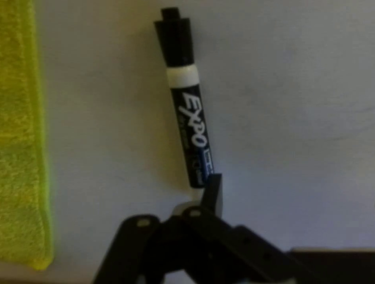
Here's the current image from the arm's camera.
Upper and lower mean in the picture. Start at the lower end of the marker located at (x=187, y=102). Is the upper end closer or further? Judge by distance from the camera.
closer
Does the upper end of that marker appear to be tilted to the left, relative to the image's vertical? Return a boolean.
true
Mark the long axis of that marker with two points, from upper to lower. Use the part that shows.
(x=168, y=7) and (x=204, y=187)
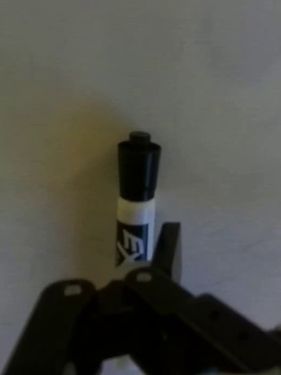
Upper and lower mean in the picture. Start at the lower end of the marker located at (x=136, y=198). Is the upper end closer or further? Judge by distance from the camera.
closer
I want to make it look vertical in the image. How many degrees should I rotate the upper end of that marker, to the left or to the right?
turn it 3° left
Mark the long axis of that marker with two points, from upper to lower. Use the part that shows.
(x=139, y=131) and (x=132, y=267)
